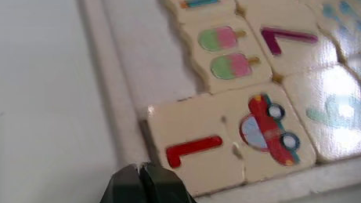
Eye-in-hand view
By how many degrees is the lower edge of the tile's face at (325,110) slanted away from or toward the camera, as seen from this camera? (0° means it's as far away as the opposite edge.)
31° toward the camera
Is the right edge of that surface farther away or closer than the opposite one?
Farther away
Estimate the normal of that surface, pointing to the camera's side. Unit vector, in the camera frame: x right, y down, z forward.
[0.10, -0.50, -0.86]
